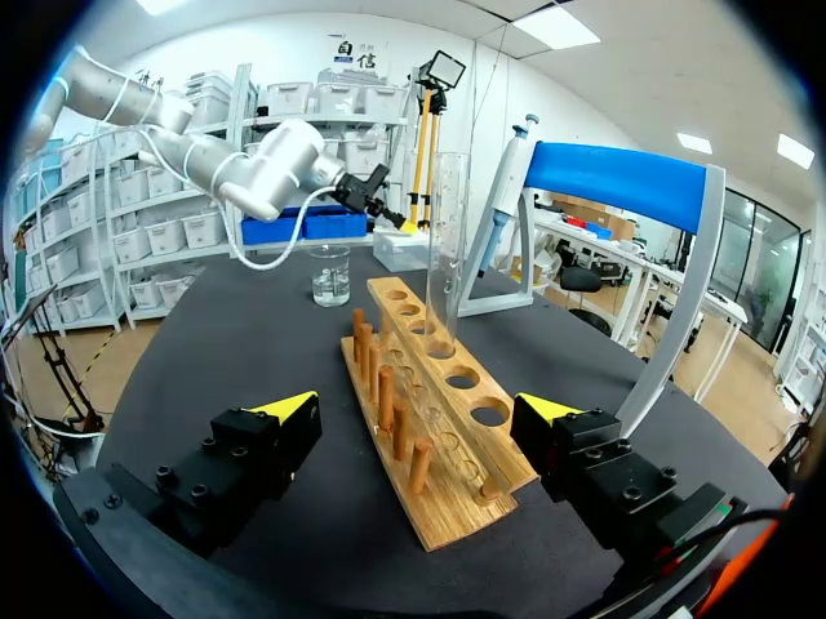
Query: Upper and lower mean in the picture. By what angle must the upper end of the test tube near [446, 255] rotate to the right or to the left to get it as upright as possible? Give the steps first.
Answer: Ends: upper [454, 153]; lower [437, 357]
Axis, lower to upper (right, down, forward): (0.04, -0.88, -0.48)
Up: (0.06, -0.88, -0.47)
Result: turn it 1 degree right
